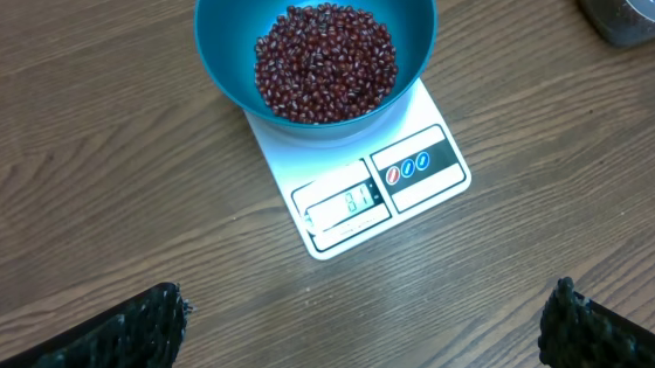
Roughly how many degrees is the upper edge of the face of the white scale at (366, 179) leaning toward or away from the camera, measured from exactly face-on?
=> Away by 7 deg
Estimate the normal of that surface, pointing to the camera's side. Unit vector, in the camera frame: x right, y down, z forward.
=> x=-0.02, y=-0.11, z=-0.99
